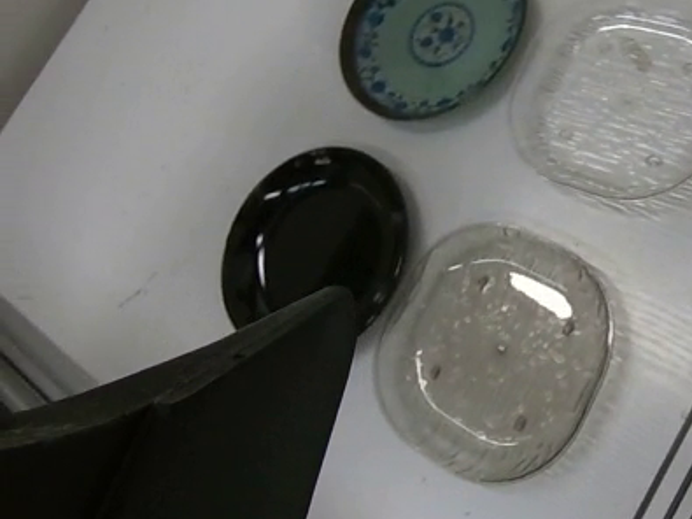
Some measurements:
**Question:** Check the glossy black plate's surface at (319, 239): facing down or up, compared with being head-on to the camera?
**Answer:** up

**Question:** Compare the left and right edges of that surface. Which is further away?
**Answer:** left

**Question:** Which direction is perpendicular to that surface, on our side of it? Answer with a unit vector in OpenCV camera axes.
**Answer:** (-0.60, -0.23, -0.77)

